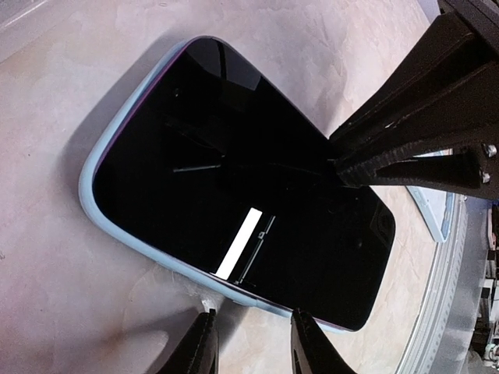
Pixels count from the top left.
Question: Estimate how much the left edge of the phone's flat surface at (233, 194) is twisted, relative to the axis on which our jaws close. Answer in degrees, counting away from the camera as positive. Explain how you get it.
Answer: Normal (right, down, forward): [0.55, -0.05, -0.84]
Line between the fingertips: [1.00, -0.02, -0.01]
Result: -34

